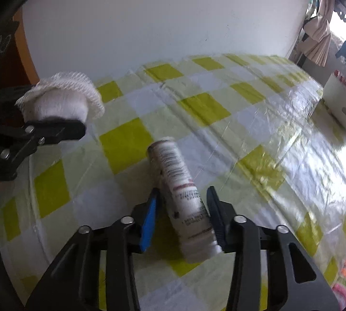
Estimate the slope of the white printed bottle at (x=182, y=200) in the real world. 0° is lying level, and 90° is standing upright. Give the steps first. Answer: Ends: upper (x=159, y=139); lower (x=206, y=260)
Axis, lower to upper (right, down, forward): [-0.32, -0.79, 0.52]
Up: [0.04, -0.50, -0.87]
Result: 4 degrees.
